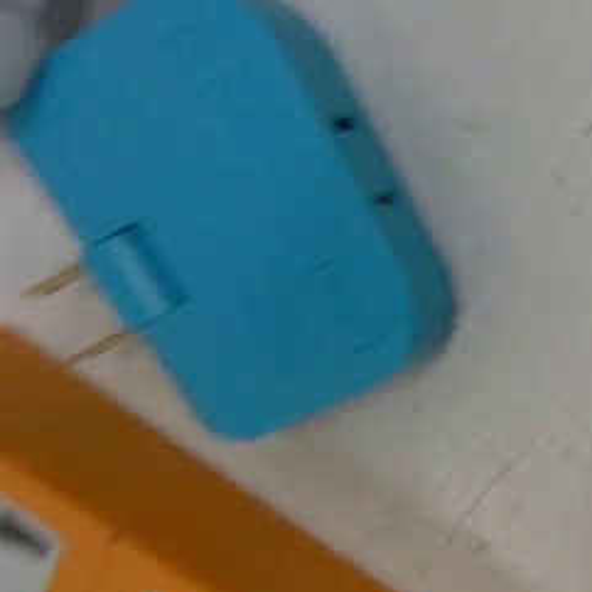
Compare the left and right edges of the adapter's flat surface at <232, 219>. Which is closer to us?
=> right
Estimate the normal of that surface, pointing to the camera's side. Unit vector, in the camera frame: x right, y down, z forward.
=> x=-0.54, y=0.20, z=-0.81
